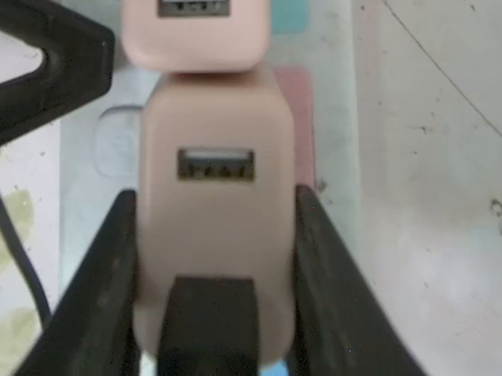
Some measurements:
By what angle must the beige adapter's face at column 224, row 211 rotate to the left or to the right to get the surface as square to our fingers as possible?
turn it right by 4°
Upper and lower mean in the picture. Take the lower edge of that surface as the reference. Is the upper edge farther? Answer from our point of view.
nope
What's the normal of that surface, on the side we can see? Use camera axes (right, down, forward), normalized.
(0.01, 0.31, -0.95)
